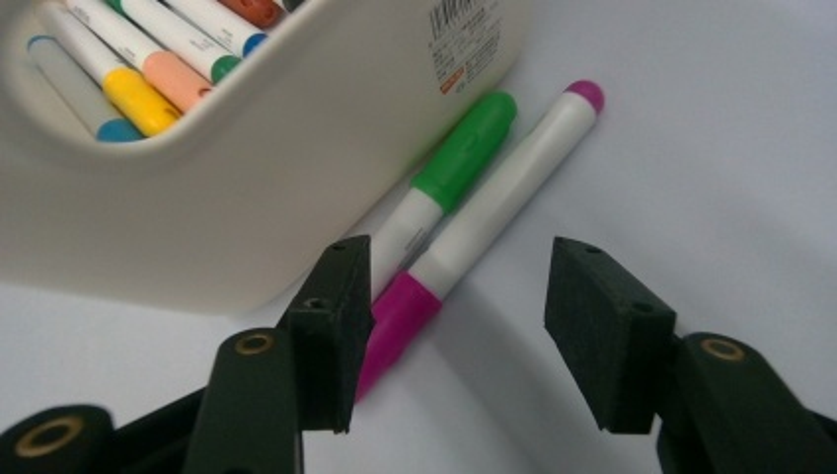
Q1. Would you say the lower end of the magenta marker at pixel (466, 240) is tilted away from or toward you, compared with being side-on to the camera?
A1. toward

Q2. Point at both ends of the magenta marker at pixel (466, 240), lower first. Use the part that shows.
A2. (343, 386) and (596, 85)

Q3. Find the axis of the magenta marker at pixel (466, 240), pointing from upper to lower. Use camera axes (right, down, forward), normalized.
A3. [-0.65, 0.75, -0.14]

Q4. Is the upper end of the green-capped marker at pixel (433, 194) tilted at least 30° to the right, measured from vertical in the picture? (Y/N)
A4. Y

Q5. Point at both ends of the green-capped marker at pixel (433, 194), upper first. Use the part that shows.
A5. (511, 96) and (359, 288)

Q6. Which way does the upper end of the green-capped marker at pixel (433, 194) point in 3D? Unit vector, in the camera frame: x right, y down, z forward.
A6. [0.62, -0.78, 0.07]

